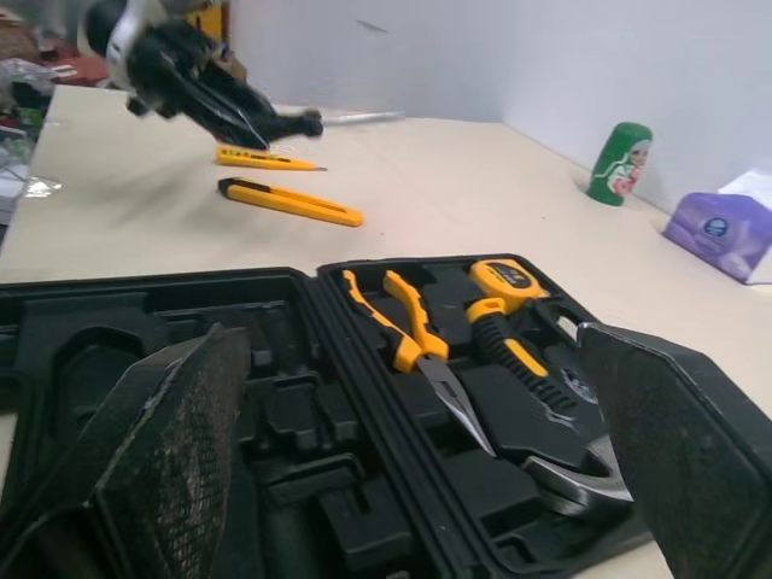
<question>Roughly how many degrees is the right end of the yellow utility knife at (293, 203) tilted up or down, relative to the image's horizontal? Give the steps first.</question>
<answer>Ends: right (364, 220); left (217, 185)
Result: 13° down</answer>
